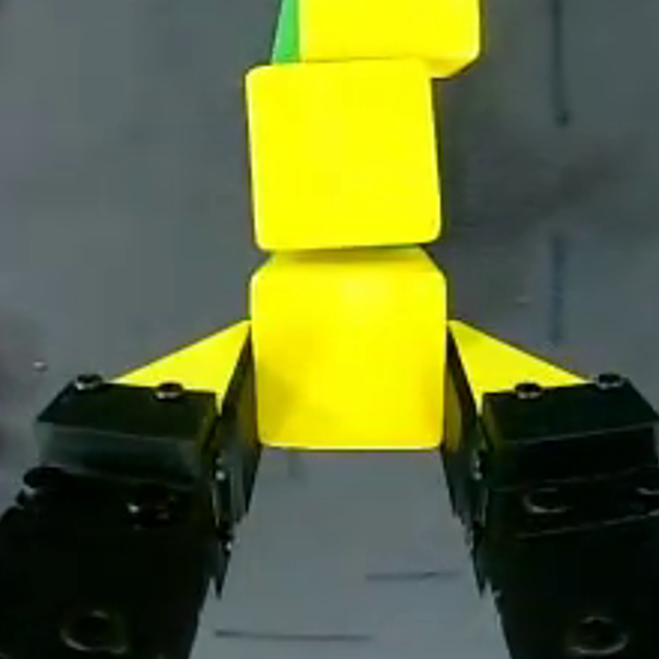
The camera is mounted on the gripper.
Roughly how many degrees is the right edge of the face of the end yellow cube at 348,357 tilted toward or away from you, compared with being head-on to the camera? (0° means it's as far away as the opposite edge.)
toward me by 3°
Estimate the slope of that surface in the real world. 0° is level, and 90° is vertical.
3°
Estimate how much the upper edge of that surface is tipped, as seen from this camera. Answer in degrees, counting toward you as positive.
17
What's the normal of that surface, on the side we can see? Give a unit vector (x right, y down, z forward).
(-0.08, 0.26, -0.96)
